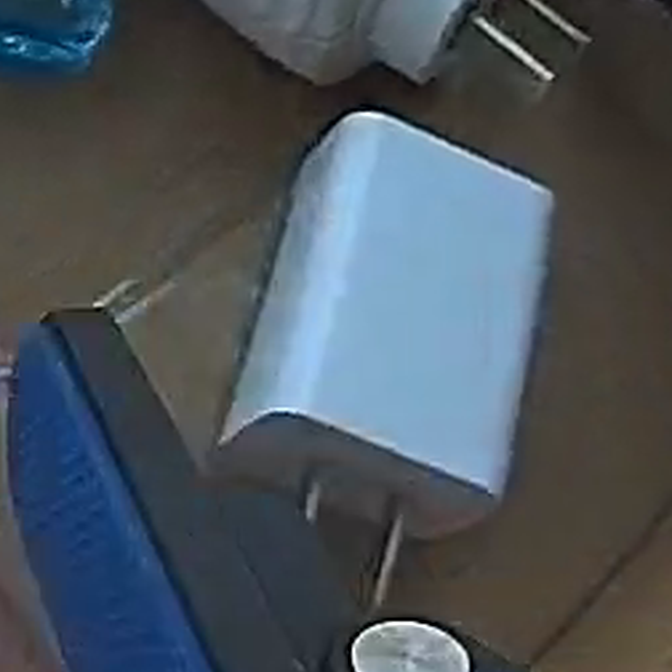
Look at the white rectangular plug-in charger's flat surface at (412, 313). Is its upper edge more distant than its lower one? yes
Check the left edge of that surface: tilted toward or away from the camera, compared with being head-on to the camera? toward
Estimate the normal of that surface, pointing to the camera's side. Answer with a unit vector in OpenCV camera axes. x=0.43, y=-0.35, z=-0.83
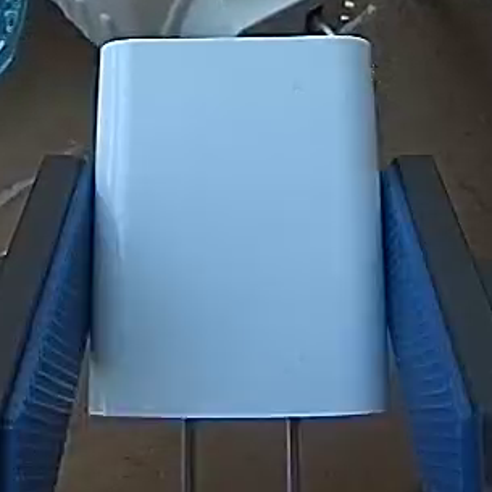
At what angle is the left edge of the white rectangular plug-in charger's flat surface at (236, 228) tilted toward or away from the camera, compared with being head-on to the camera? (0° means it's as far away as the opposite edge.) 3° away
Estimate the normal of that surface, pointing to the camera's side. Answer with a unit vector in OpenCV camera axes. x=-0.04, y=-0.14, z=-0.99
